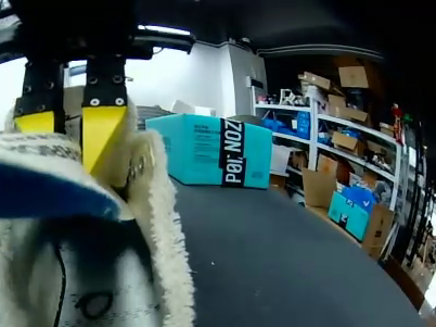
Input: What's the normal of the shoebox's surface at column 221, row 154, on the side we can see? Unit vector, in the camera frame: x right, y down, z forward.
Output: x=0.47, y=0.17, z=-0.87
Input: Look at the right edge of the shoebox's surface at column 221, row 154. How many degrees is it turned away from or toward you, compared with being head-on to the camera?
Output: 29° away from me
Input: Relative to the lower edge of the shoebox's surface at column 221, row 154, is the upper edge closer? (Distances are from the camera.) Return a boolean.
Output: true
